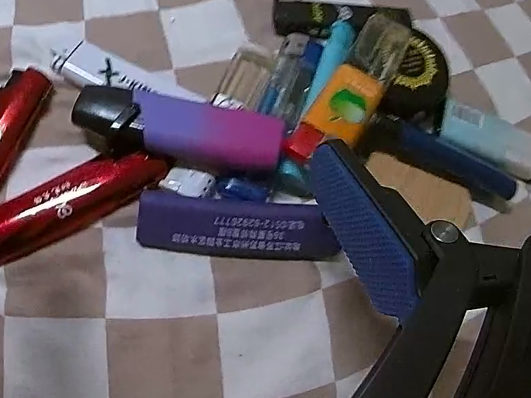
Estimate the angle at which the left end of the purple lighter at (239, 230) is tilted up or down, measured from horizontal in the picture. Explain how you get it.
Ends: left (136, 215); right (342, 235)
Result: 6 degrees up
